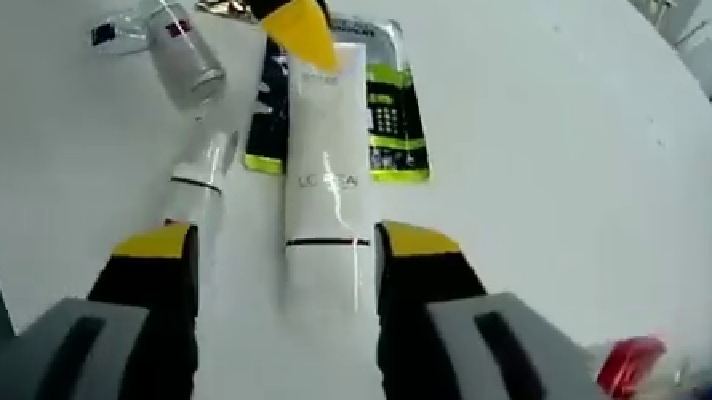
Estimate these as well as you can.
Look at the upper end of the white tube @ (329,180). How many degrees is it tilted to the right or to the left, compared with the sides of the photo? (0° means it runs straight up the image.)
1 deg left
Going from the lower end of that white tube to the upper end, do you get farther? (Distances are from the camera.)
Yes
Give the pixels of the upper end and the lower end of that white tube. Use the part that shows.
(324,44) and (329,315)
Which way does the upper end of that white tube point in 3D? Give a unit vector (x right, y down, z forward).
x=-0.07, y=-0.91, z=0.42
